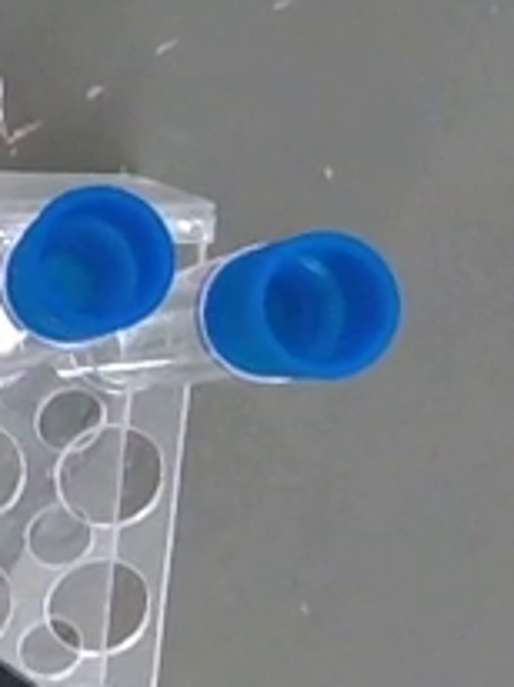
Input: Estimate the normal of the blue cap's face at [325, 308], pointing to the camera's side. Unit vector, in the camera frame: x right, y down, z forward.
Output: [0.32, 0.05, -0.94]
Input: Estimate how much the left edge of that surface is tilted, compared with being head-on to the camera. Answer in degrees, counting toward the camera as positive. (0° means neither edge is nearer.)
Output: 21
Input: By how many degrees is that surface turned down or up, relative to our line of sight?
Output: 2 degrees down
